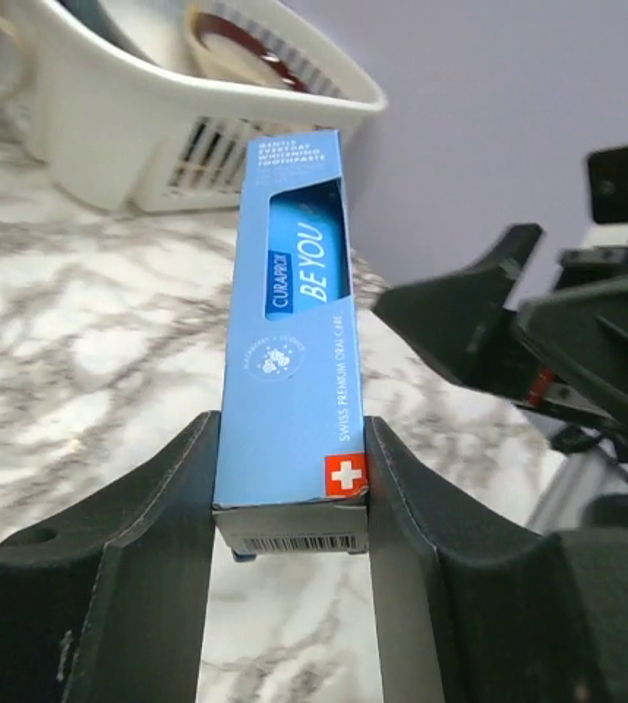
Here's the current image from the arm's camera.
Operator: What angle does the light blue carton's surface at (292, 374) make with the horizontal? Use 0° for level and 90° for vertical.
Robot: 37 degrees
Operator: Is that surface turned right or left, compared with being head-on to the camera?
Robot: Left
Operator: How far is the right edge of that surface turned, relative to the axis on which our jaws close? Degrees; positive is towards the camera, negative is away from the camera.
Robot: 8
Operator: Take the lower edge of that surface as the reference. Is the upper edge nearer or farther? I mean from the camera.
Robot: Farther
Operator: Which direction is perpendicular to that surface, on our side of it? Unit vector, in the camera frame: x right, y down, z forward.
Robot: (-0.15, -0.65, -0.75)
